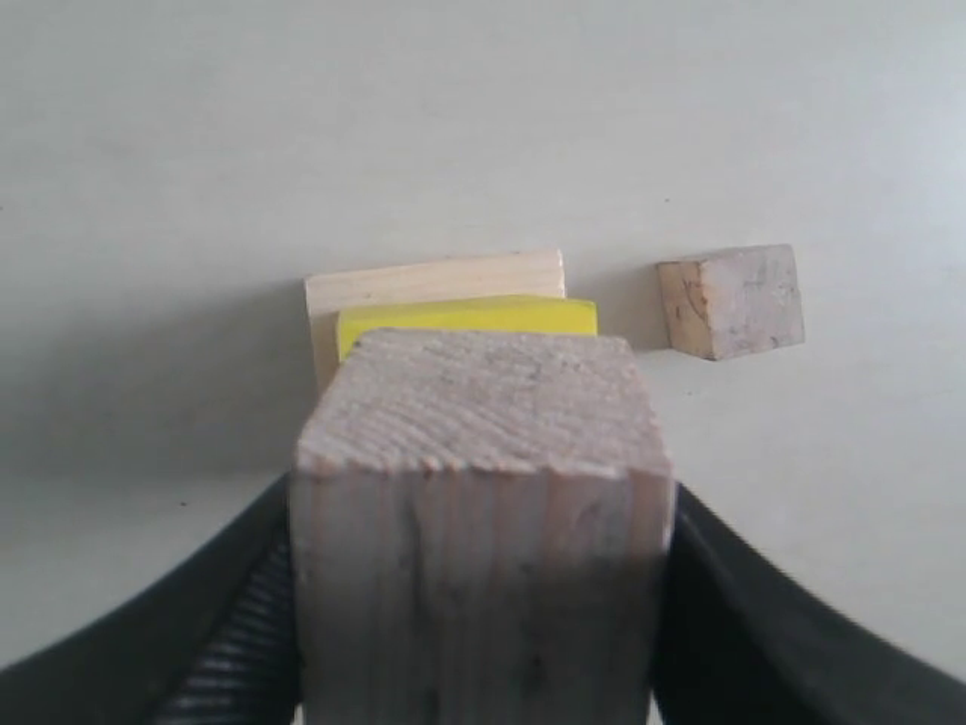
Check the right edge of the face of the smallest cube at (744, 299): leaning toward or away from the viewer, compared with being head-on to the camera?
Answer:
Away
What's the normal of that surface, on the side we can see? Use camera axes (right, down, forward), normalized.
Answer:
x=0.17, y=0.11, z=-0.98
